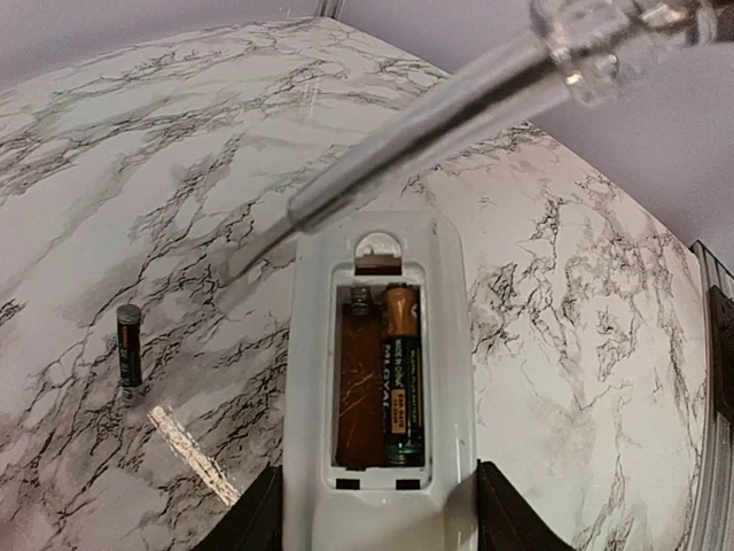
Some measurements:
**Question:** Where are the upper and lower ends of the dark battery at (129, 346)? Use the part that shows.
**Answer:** (128, 304) and (132, 388)

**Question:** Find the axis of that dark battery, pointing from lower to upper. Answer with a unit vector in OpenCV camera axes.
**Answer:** (0.31, -0.87, -0.38)

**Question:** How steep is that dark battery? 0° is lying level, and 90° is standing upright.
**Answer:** 65°

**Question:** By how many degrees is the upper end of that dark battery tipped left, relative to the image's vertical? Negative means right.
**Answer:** 2

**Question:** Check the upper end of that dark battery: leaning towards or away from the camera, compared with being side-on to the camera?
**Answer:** towards the camera

